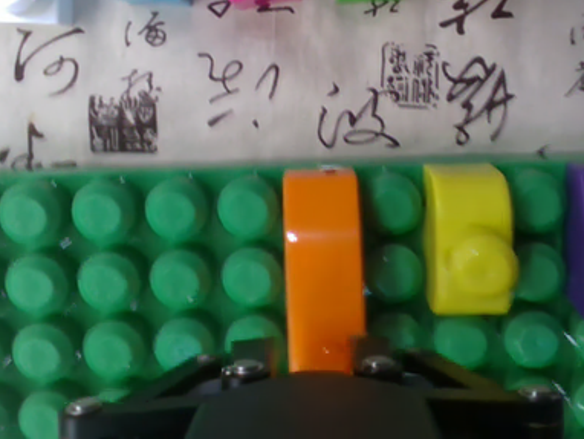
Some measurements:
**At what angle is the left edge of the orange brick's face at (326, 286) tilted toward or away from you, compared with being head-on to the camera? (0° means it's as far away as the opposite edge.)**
Away from me by 1 degree.

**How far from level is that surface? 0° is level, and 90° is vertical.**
9 degrees.

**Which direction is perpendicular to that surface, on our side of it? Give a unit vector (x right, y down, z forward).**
[-0.07, 0.04, -1.00]

